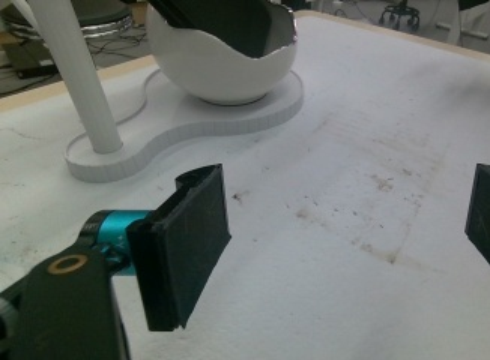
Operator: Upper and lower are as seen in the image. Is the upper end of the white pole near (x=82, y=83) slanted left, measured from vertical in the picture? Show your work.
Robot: Ends: upper (x=45, y=0); lower (x=112, y=151)
Result: yes
